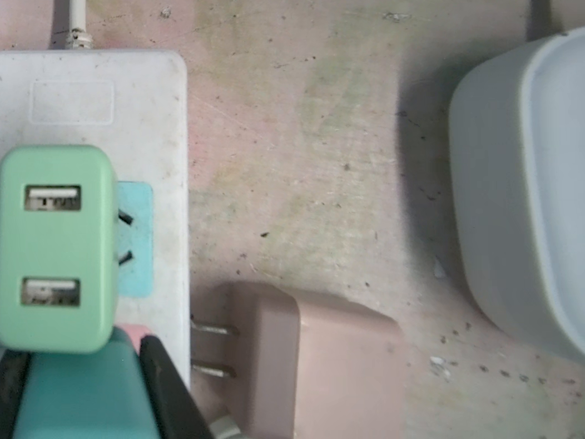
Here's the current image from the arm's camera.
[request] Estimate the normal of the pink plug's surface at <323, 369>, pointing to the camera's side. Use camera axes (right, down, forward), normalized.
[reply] [0.41, 0.06, -0.91]
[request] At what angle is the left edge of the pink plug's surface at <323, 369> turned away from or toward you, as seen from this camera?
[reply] 27° toward me
